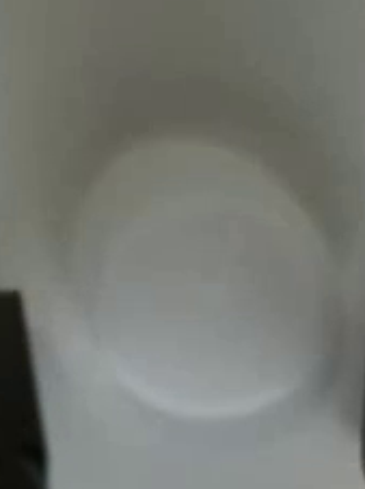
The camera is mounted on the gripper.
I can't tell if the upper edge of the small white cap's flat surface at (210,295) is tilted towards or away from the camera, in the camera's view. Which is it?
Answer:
towards
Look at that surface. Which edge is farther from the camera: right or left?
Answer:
right
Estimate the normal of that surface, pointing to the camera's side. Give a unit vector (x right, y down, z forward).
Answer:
x=0.13, y=0.16, z=-0.98
